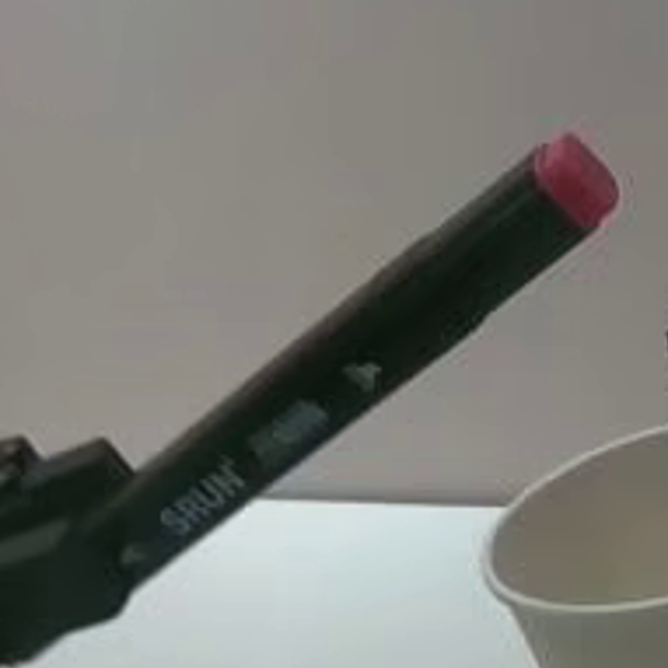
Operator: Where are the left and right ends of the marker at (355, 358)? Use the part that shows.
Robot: (104, 560) and (601, 162)
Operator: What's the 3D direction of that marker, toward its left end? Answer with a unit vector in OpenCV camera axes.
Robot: x=-0.66, y=0.55, z=0.51
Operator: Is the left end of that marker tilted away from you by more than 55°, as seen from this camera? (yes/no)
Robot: no
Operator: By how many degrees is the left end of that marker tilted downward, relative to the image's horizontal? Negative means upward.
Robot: 39
